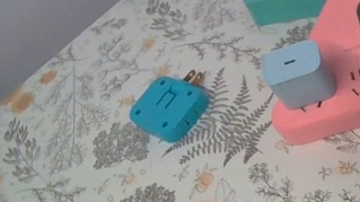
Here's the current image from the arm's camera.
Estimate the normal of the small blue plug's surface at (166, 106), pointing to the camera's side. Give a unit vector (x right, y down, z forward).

[-0.51, -0.58, -0.64]

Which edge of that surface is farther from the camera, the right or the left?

Left.

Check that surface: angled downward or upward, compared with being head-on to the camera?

Up.

